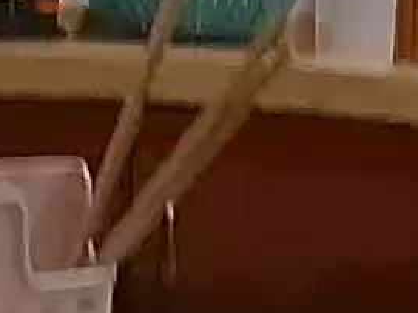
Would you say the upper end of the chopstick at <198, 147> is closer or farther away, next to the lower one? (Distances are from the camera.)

closer

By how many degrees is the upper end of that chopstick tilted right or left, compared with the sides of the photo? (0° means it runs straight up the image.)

38 degrees right

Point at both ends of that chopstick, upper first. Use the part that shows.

<292, 27> and <102, 268>

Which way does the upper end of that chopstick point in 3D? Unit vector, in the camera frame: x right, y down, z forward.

[0.61, -0.76, -0.23]

